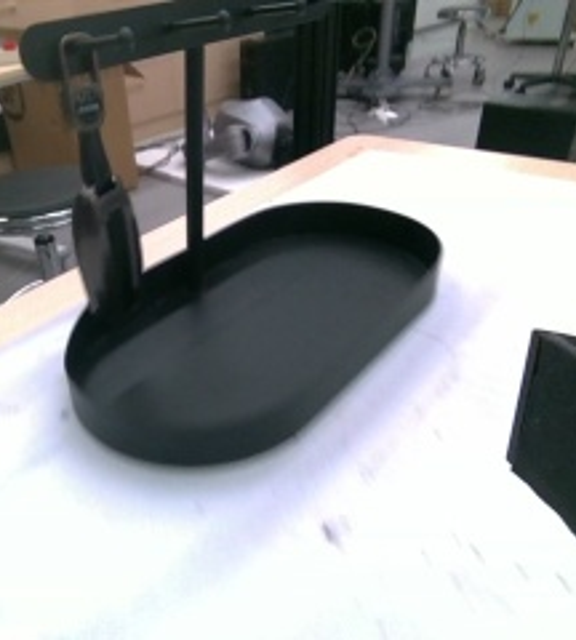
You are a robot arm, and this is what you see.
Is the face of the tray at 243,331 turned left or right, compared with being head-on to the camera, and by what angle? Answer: 0 degrees
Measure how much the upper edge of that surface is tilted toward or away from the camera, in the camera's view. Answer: 55 degrees away from the camera
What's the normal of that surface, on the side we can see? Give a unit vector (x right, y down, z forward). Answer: (0.04, -0.83, -0.55)
